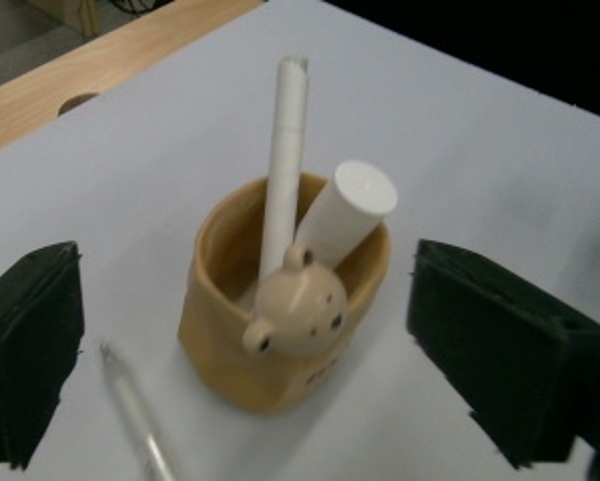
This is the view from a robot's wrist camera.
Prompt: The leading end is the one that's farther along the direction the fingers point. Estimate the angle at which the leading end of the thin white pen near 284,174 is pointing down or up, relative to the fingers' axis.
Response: 73° up

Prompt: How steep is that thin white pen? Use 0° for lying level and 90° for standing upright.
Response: 36°

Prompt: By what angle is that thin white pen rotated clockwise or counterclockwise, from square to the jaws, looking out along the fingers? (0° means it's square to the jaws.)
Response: 7° clockwise

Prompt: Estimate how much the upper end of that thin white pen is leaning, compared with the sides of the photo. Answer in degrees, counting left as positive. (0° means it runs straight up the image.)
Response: -7

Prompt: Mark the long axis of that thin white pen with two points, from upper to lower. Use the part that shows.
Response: 298,57 and 270,282

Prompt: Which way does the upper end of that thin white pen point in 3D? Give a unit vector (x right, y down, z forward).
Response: x=0.12, y=-0.99, z=0.02

